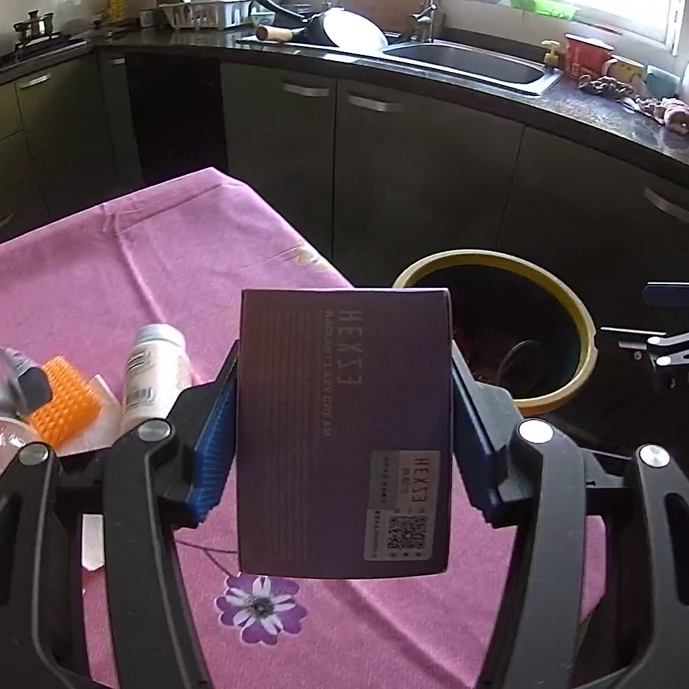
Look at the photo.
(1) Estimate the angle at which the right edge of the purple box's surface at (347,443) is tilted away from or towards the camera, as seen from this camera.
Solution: towards the camera by 2 degrees
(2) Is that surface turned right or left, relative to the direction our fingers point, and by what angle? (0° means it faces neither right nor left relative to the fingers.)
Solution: left by 4 degrees
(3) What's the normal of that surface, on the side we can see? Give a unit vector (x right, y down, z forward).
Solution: (-0.04, -0.14, -0.99)
